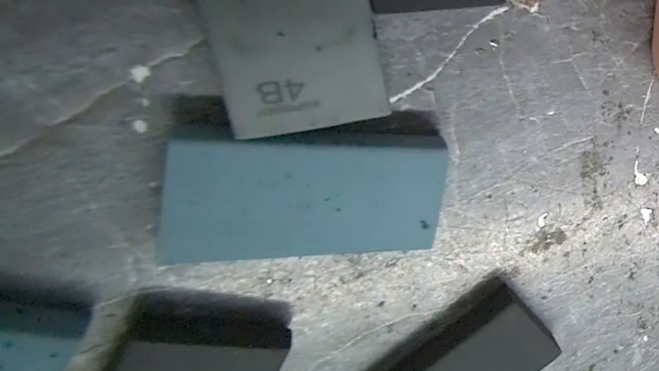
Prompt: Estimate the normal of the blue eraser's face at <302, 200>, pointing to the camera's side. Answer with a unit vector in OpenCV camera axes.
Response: [0.02, 0.42, -0.91]

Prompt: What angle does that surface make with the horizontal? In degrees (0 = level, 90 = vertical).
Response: 1°

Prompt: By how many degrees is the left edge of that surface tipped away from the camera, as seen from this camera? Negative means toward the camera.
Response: 0

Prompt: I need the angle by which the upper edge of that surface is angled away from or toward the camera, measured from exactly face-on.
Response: toward by 26°

